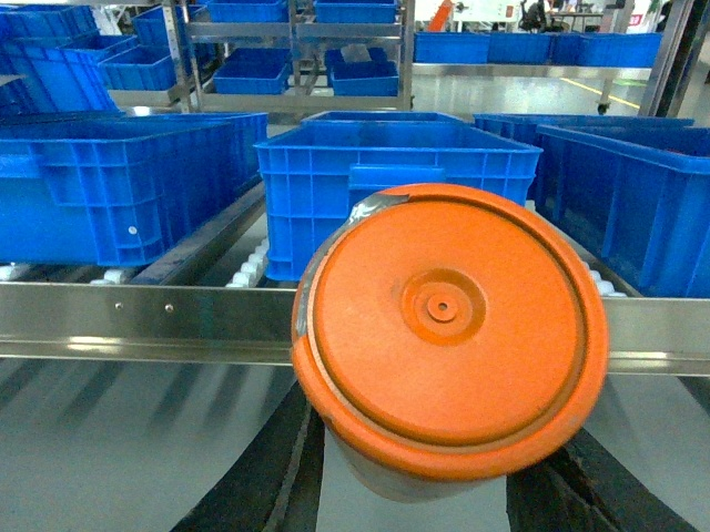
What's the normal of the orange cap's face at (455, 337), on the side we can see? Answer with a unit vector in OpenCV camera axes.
x=-0.04, y=-0.26, z=-0.96

